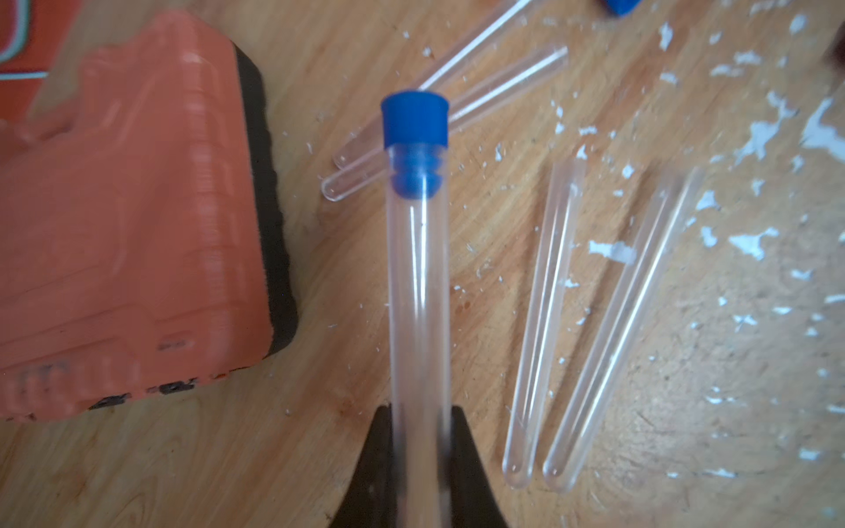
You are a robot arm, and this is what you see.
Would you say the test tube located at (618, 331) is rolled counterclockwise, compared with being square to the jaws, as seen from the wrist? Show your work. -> Ends: upper (685, 167); lower (553, 489)
Axis, lower to upper (right, down, forward): (0.38, -0.92, -0.07)
Fingers: (0.01, -0.48, 0.88)
Result: no
